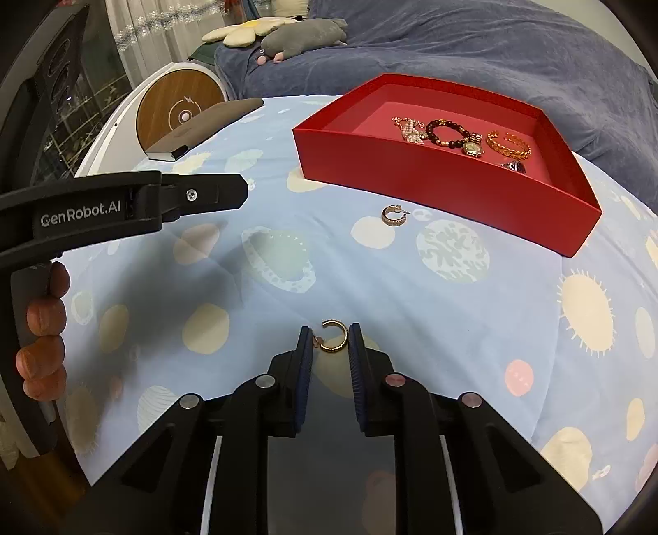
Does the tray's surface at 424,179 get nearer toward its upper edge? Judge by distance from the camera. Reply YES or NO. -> YES
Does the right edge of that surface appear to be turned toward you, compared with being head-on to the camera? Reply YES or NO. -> YES
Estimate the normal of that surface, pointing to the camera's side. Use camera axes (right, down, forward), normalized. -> (-0.46, 0.76, -0.46)
